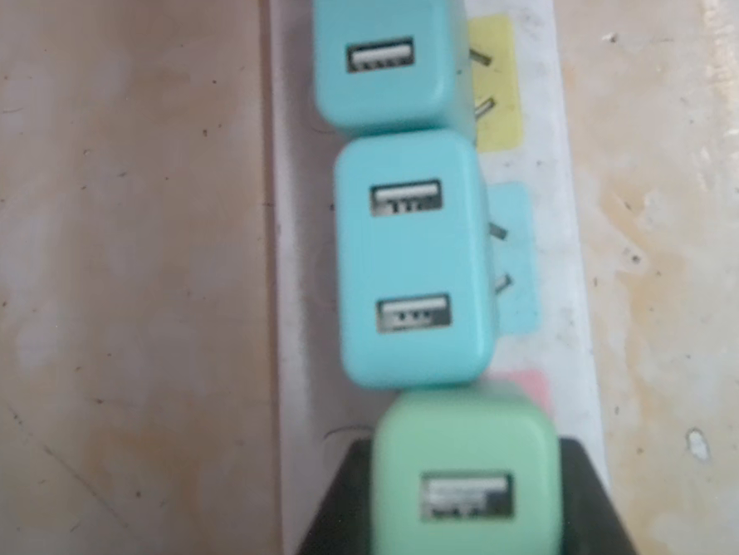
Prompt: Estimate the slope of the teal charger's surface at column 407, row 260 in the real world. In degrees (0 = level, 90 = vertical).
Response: 6 degrees

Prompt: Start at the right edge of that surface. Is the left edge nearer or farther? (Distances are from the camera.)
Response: Farther

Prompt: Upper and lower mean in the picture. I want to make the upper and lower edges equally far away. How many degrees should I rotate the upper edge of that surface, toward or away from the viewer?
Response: Turn it 6 degrees toward the viewer

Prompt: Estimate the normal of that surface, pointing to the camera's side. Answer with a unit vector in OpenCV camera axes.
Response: x=-0.32, y=-0.07, z=-0.95

